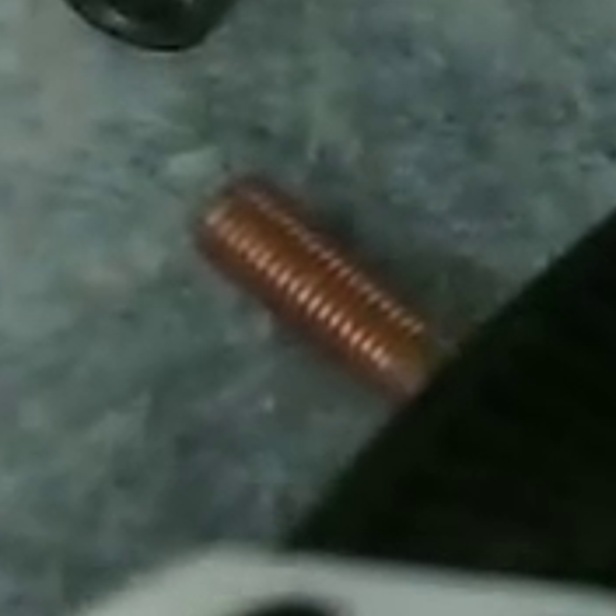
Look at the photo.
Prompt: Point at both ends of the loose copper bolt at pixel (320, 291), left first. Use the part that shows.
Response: (211, 201) and (427, 380)

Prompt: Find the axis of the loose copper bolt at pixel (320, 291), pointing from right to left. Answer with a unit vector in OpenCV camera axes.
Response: x=-0.73, y=-0.65, z=0.21

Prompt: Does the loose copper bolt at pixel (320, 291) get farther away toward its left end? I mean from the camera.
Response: yes

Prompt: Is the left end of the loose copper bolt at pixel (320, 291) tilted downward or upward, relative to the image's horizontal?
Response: upward

